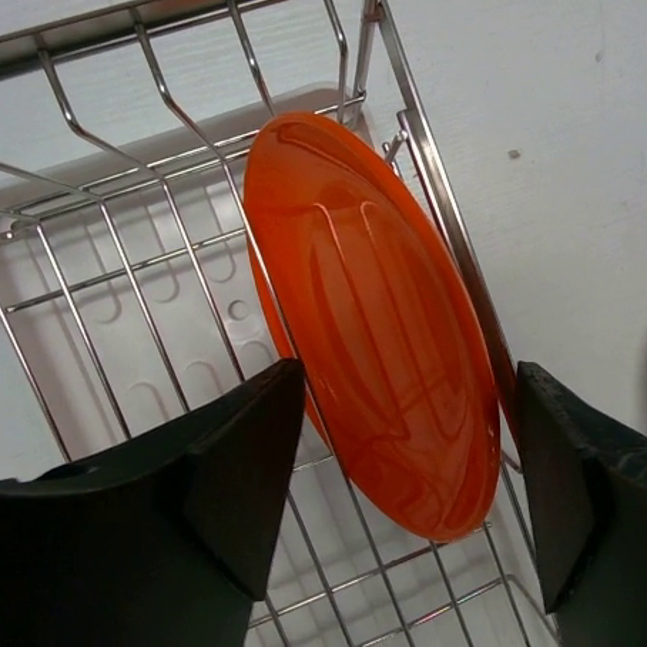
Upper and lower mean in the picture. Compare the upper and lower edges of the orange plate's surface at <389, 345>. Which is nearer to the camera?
The upper edge
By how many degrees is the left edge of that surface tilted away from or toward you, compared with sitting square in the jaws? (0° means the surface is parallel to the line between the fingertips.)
43 degrees away from me
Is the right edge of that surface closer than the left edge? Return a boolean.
True
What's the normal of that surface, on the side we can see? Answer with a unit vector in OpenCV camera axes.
[-0.80, 0.30, -0.52]
